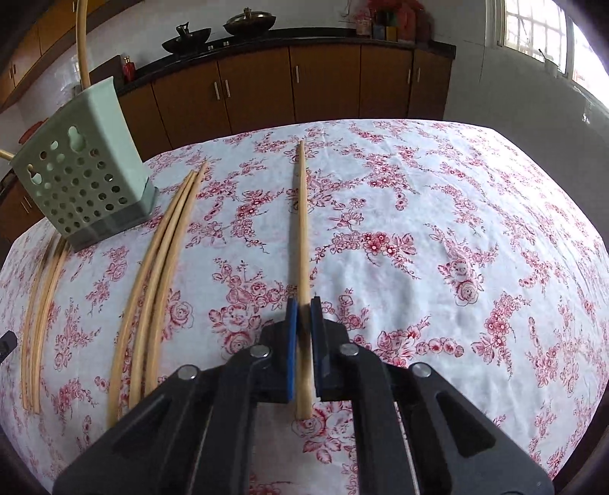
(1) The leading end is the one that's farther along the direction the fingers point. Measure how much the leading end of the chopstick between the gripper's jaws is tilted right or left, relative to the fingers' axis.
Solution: 0 degrees.
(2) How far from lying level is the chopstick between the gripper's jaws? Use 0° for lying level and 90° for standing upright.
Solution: 1 degree.
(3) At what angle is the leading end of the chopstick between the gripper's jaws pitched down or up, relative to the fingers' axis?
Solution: Up by 35 degrees.
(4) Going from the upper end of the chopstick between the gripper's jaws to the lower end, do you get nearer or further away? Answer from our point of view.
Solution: Nearer.
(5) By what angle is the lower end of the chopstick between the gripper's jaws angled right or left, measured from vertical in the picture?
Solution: 0 degrees.
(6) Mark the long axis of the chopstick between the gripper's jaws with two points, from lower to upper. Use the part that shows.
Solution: (x=305, y=419) and (x=302, y=140)
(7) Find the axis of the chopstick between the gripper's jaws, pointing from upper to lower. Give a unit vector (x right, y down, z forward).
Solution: [0.01, 0.76, -0.65]
